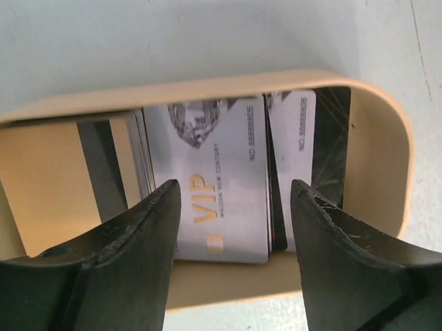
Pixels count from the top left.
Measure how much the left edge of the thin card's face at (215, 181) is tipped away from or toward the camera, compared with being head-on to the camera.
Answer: away from the camera by 4 degrees
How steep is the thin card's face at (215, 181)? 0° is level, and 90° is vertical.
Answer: 5 degrees
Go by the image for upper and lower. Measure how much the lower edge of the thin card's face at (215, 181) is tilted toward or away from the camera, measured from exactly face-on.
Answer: away from the camera by 24 degrees
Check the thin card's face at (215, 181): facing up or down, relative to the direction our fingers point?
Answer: up
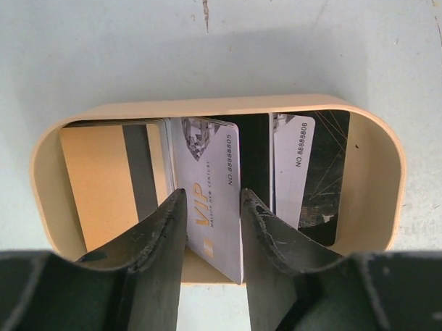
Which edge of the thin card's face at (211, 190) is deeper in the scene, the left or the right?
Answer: the left edge
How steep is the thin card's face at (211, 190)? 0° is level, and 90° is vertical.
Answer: 36 degrees
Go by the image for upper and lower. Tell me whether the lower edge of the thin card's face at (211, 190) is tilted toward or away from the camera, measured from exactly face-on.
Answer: away from the camera
